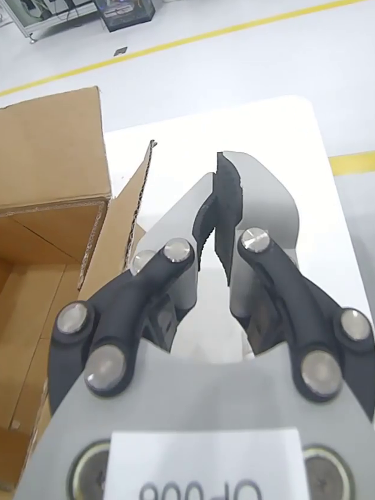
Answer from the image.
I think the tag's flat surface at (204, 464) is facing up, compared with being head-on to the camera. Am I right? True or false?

True.

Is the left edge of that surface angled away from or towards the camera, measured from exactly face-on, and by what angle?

2° away from the camera.

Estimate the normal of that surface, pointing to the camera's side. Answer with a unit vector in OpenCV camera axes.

[-0.07, -0.69, -0.72]

